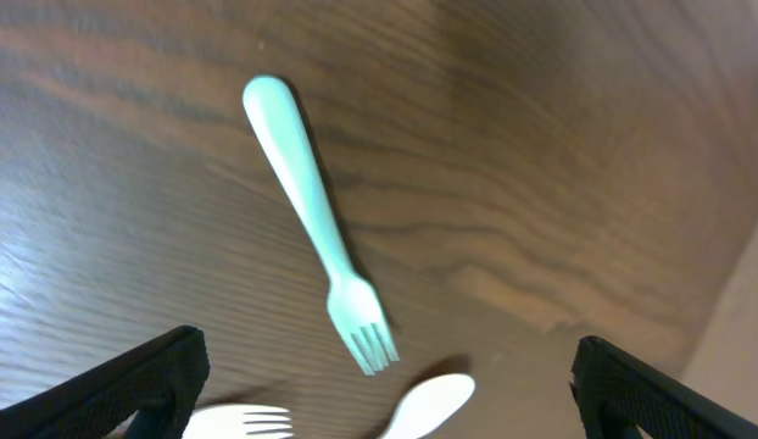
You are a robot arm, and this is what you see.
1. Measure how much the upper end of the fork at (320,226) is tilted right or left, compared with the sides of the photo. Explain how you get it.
Ends: upper (258,76); lower (381,370)
Result: 23 degrees left.
